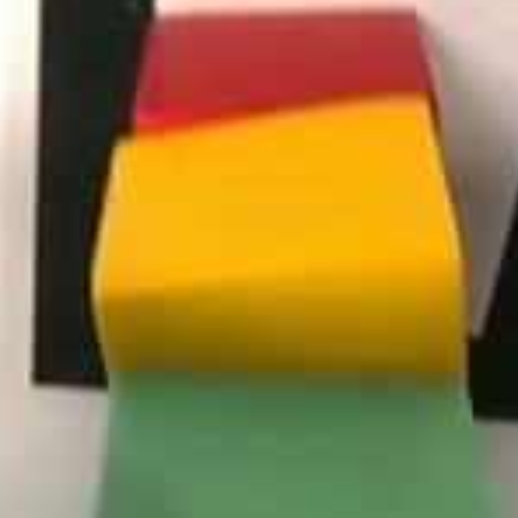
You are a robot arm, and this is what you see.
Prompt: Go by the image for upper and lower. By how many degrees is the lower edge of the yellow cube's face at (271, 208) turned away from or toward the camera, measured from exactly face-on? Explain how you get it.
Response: Normal (right, down, forward): (-0.06, -0.86, -0.51)
Result: Toward the camera by 61 deg.

